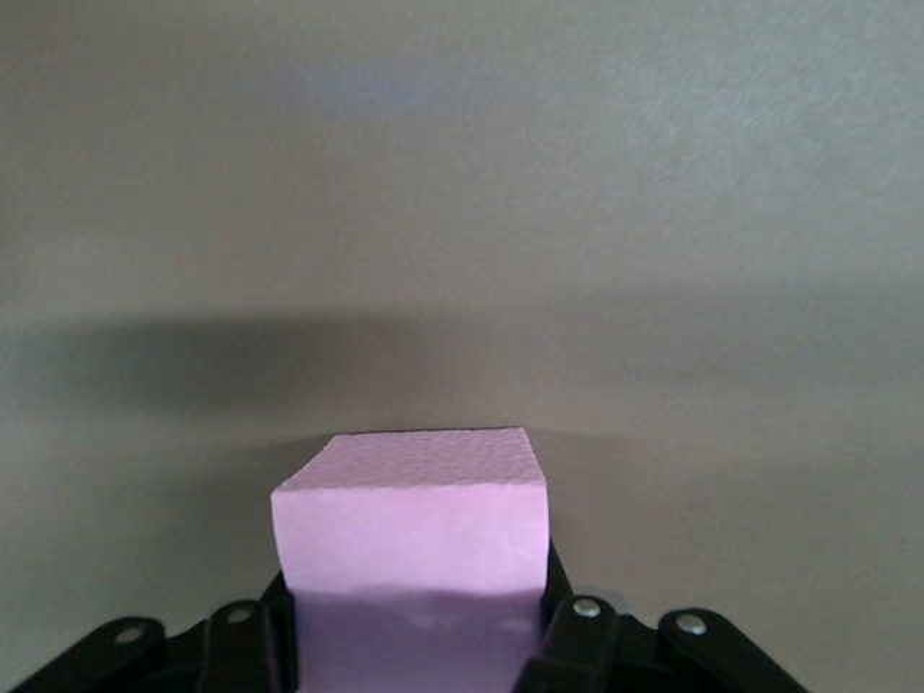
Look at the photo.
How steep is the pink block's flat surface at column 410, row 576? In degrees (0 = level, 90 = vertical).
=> 2 degrees
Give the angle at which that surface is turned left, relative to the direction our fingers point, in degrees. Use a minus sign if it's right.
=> 2
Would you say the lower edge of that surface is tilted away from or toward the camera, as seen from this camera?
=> Away
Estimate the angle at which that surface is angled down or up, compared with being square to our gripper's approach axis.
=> Down by 3 degrees
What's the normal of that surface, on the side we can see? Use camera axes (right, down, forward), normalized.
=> [-0.03, 0.17, -0.99]
